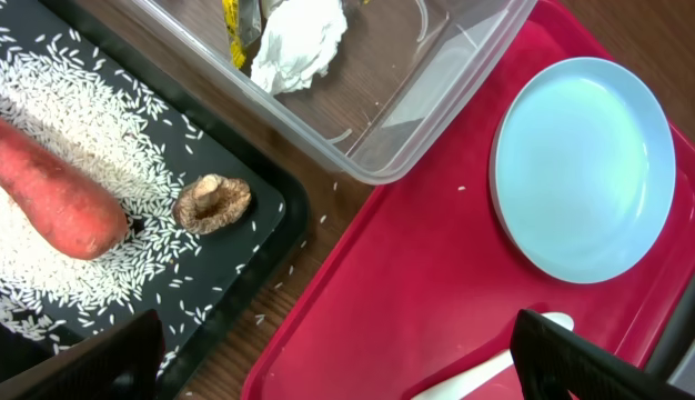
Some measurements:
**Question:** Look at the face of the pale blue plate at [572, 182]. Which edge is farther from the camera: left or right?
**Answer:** The right edge.

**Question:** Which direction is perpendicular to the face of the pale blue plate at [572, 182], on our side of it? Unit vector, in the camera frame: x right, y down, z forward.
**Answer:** x=0.25, y=0.02, z=-0.97

